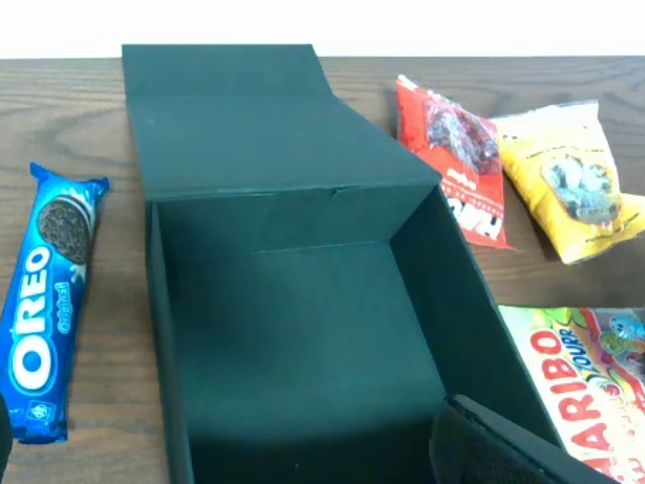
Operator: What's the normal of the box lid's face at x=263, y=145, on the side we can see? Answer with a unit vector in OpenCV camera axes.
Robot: [0.17, -0.83, -0.53]
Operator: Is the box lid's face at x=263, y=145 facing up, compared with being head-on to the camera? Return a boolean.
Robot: True
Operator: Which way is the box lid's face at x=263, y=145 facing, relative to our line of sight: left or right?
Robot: Right
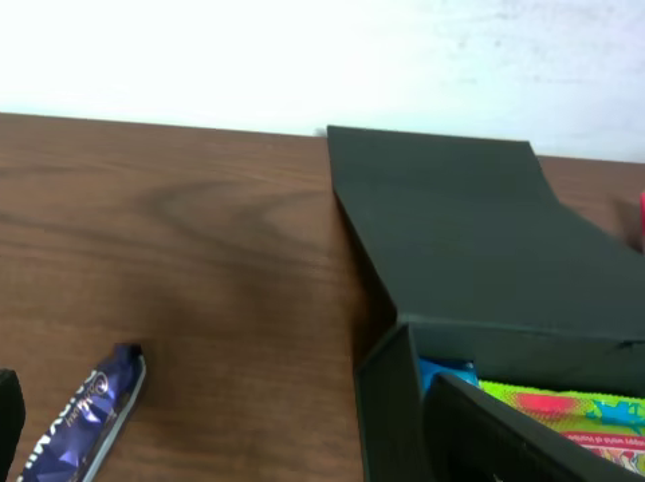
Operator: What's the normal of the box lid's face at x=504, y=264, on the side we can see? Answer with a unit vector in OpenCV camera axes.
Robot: [0.18, -0.88, -0.45]
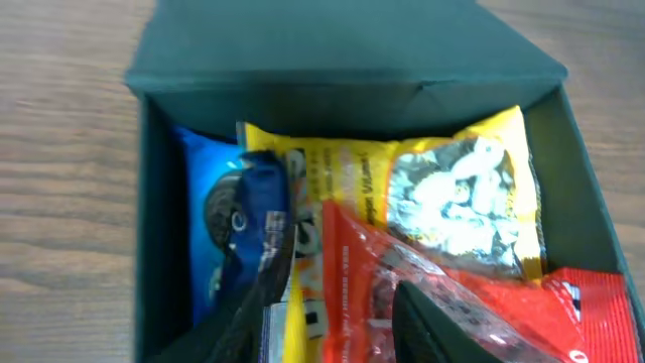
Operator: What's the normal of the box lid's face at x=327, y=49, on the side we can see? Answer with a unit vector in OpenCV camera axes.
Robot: [0.10, -0.64, -0.76]
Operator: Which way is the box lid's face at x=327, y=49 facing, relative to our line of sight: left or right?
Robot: Right
